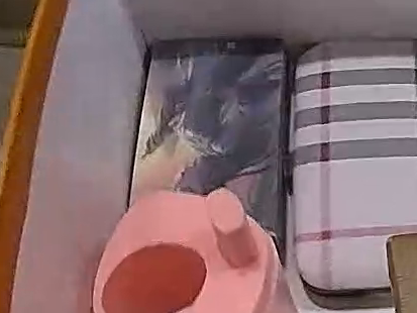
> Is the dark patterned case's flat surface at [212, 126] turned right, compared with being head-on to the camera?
No.
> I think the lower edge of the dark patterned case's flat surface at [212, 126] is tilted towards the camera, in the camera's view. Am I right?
Yes.
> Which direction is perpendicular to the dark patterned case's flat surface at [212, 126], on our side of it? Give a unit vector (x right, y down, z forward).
(-0.16, -0.46, -0.87)
